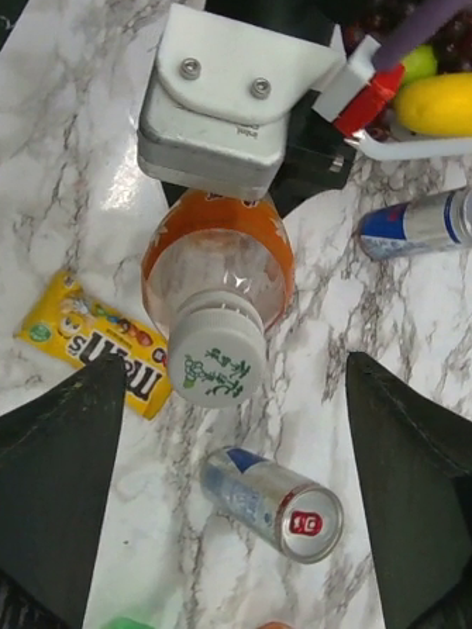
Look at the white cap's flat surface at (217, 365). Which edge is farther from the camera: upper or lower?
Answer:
The lower edge.
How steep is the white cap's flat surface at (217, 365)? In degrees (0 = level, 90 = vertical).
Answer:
38°.
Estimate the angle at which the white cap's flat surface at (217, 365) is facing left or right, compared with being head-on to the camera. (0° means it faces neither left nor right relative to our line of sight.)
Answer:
0°.
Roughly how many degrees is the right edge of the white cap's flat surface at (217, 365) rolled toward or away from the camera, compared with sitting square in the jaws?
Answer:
3° away from the camera.
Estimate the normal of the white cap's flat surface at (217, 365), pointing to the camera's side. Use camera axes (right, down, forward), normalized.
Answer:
x=0.03, y=0.51, z=-0.86
